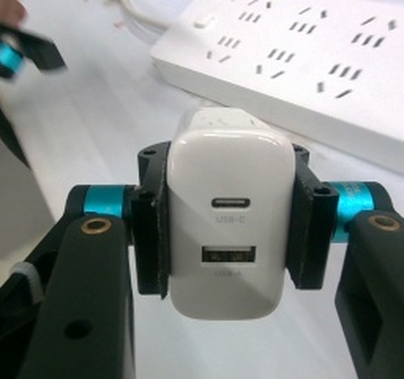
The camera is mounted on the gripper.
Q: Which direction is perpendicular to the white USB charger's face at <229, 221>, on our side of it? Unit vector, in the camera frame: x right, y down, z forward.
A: (0.01, 0.26, -0.97)
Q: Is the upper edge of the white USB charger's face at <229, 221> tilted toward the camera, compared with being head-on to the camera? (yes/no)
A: Yes
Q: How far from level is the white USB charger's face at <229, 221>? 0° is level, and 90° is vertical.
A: 48°
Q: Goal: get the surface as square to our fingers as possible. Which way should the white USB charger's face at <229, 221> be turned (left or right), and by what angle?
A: Turn it 1° right
